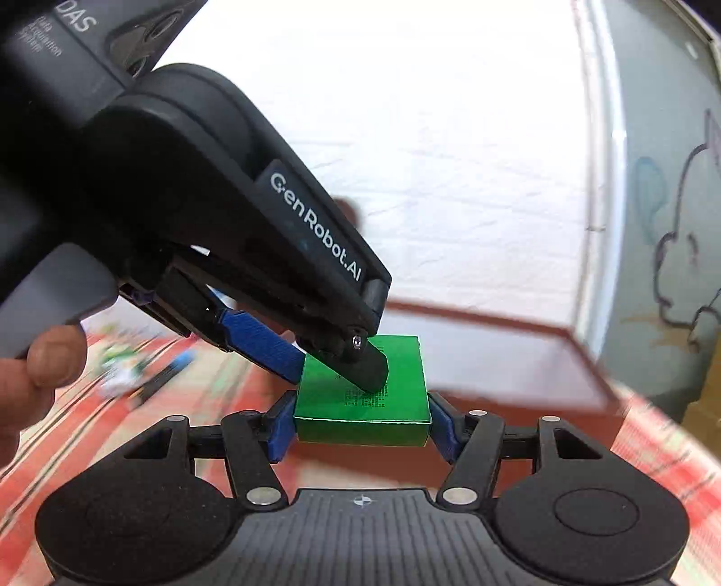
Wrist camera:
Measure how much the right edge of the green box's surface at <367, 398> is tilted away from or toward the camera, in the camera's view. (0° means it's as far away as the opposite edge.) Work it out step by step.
Normal (right, down, forward): x=0.01, y=-0.86, z=-0.52
Result: 2 deg away
